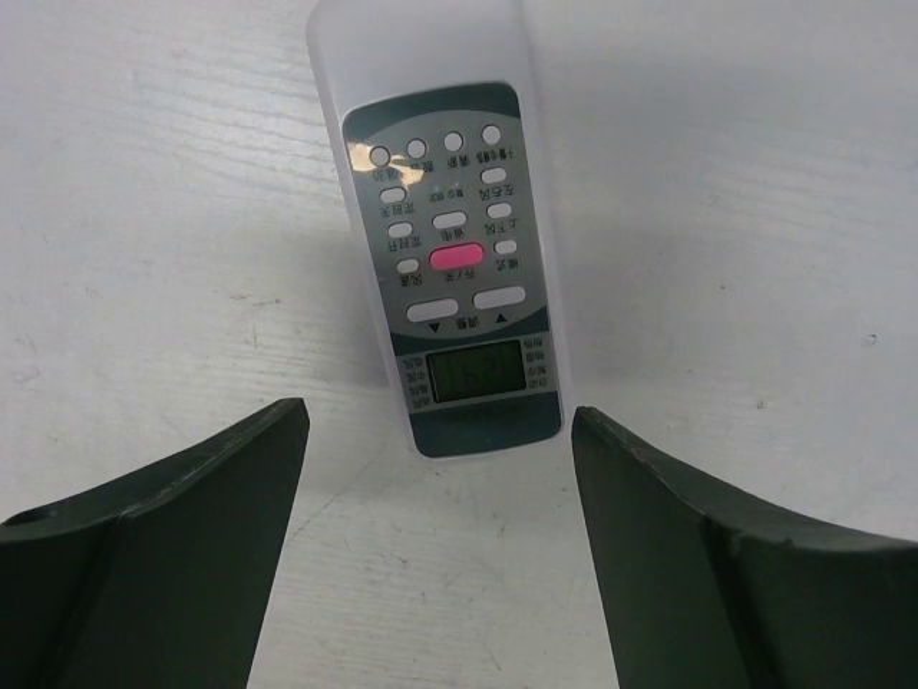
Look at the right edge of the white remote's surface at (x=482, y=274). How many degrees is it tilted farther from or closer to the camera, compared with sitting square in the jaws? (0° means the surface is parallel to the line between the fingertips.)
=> farther by 2°
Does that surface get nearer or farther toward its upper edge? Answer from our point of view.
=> nearer
